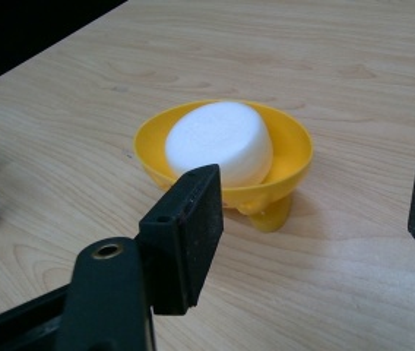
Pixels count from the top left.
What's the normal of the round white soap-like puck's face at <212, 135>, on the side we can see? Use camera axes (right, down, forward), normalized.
[-0.35, -0.62, -0.70]
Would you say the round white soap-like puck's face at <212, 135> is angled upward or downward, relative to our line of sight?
upward
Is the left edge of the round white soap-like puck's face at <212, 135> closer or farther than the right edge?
farther
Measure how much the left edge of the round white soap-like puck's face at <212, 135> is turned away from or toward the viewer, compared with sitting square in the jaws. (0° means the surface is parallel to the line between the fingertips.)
away from the viewer by 10 degrees
